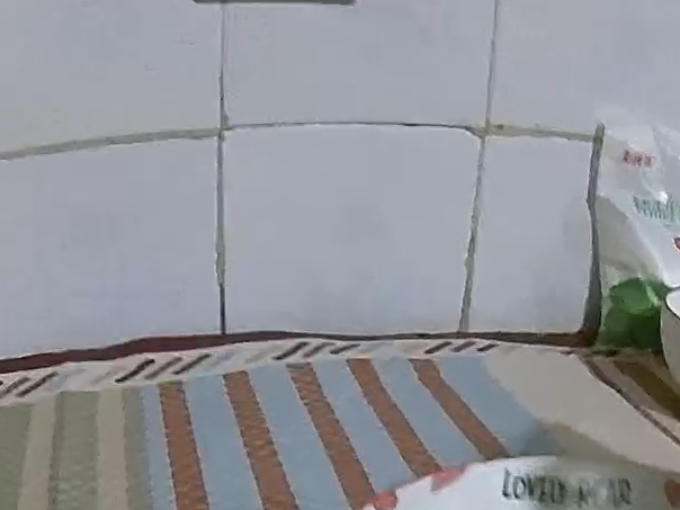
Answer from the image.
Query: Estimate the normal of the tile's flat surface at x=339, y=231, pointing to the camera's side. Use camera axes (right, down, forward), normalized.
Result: [0.24, 0.26, -0.94]
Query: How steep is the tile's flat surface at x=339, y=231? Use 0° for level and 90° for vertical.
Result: 89 degrees
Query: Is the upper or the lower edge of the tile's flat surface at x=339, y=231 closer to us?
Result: the upper edge
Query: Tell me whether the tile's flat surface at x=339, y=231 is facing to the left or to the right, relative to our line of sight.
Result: to the right
